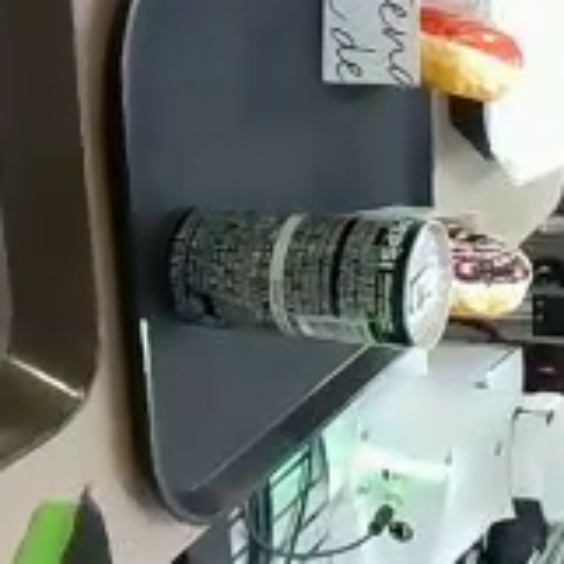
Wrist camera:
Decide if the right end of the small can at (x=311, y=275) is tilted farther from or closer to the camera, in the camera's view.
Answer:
closer to the camera
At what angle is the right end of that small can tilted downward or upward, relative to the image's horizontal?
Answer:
downward by 3 degrees
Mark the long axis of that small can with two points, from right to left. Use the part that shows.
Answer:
(x=453, y=283) and (x=168, y=266)
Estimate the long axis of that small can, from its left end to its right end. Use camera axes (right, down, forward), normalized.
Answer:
x=0.88, y=0.06, z=-0.48
